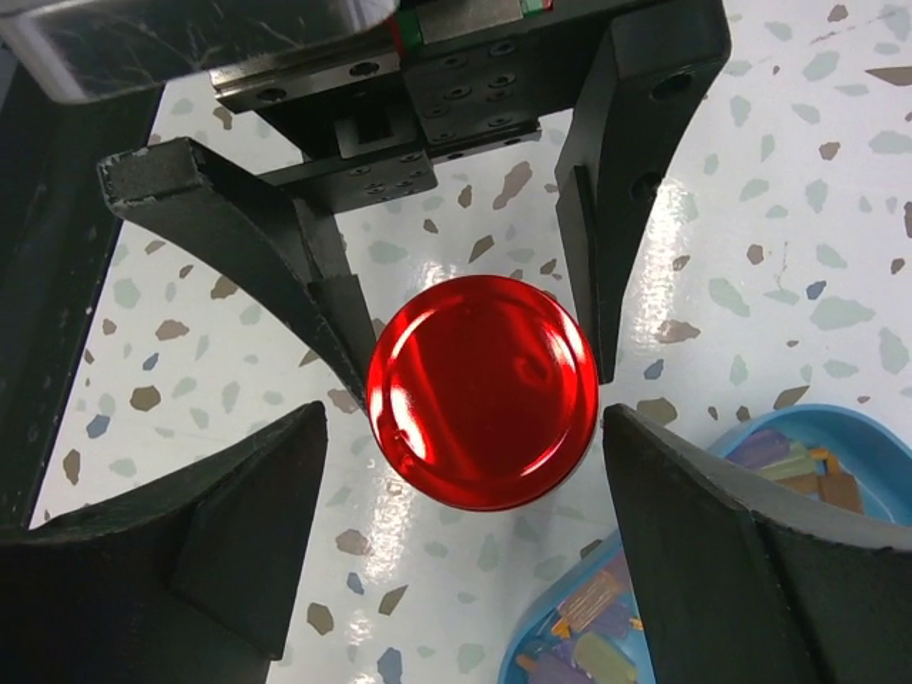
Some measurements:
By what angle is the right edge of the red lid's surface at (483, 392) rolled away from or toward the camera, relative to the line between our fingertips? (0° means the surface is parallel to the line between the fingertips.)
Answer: toward by 7°
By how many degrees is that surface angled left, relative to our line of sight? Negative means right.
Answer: 6
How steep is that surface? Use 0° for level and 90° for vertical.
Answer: 2°
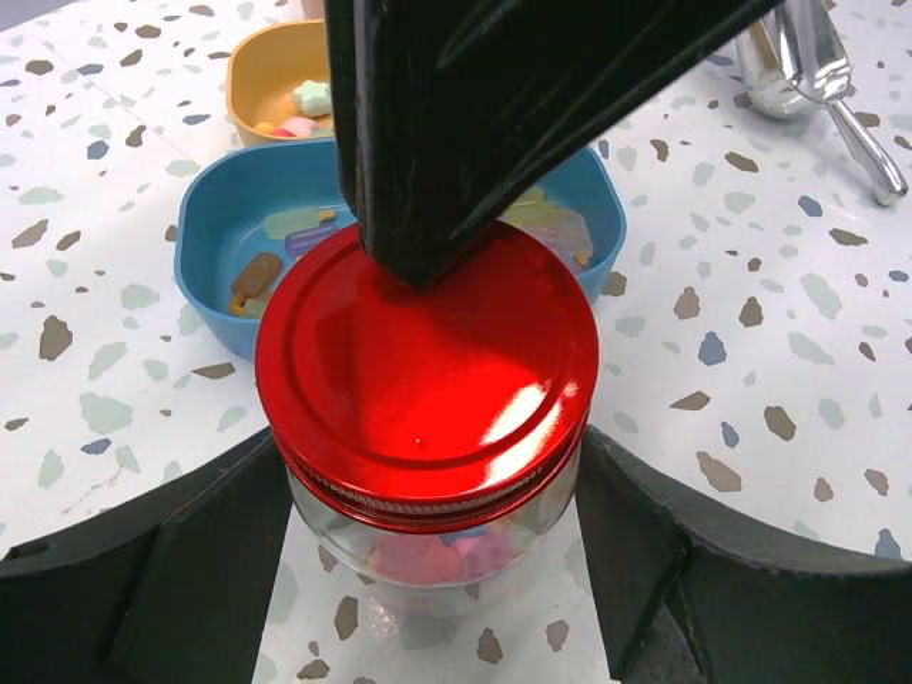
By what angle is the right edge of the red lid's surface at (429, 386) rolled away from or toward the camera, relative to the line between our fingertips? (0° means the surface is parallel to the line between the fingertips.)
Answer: 0°
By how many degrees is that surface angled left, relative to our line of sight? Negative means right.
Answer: 3
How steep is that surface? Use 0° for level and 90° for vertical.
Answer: 1°
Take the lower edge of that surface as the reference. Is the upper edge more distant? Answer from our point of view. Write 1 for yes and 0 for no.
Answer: 1
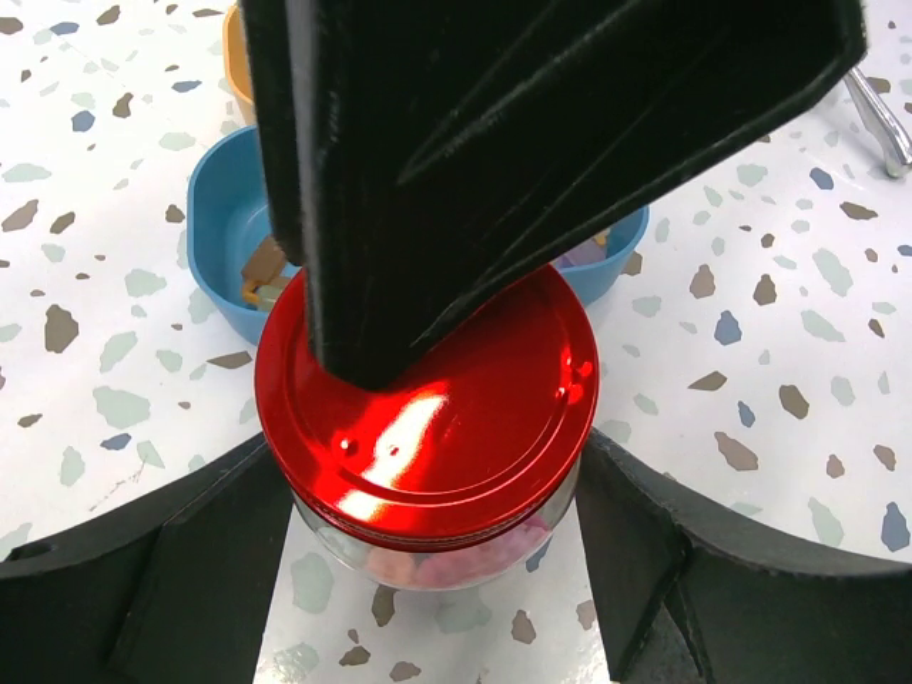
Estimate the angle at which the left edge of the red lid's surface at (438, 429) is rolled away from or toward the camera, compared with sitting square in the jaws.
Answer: toward by 1°
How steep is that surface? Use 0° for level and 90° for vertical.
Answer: 2°
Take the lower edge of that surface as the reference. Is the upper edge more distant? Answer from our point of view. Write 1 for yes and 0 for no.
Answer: 1
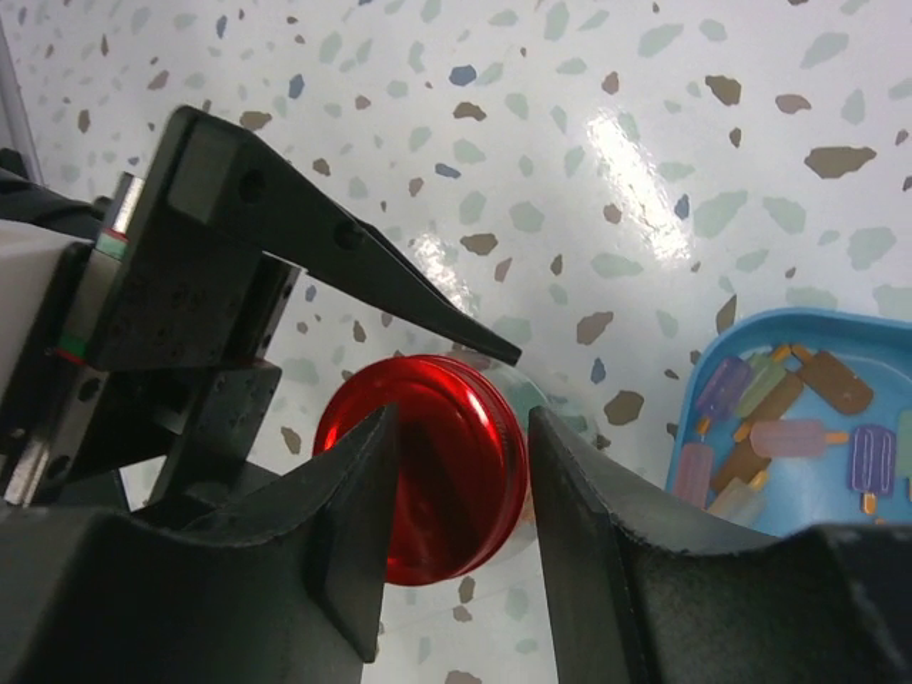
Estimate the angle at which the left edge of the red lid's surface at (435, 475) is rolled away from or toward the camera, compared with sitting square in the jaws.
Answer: away by 21°
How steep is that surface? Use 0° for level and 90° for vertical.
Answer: 1°
